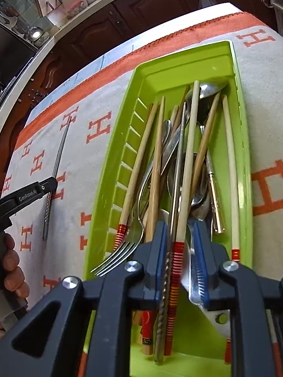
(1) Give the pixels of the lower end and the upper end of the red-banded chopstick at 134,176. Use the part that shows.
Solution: 117,250 and 155,103
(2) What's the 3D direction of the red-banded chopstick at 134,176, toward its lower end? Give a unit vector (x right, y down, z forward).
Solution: x=-0.21, y=0.90, z=-0.37
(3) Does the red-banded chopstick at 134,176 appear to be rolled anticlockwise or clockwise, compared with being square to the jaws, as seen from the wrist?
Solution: Clockwise.
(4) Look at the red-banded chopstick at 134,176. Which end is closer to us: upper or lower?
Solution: The lower end.
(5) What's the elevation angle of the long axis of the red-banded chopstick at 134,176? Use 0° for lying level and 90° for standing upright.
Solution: 5°.
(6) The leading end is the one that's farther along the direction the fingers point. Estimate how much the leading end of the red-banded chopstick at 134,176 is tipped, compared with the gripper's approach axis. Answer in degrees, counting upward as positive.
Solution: 47
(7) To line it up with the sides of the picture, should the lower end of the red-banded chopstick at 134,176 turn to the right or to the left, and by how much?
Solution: Turn it to the right by 15°.
